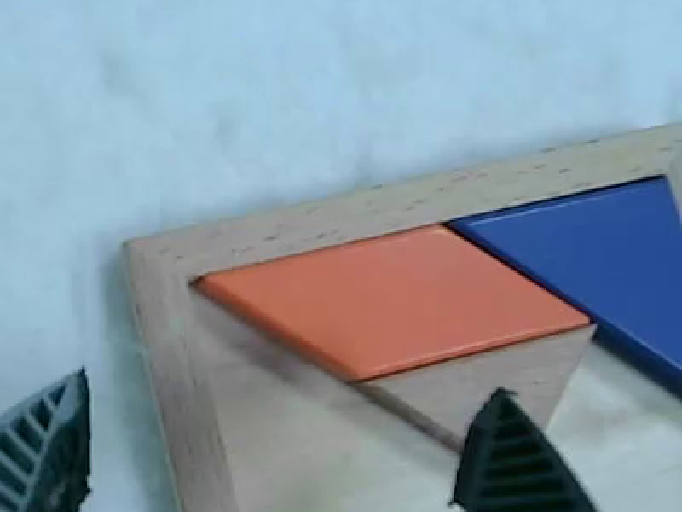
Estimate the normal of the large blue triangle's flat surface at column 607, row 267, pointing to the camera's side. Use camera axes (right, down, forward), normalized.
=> (0.35, -0.15, -0.92)
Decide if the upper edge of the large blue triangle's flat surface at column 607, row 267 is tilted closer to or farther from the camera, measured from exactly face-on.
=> farther from the camera
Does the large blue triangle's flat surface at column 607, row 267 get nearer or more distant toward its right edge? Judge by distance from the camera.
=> more distant
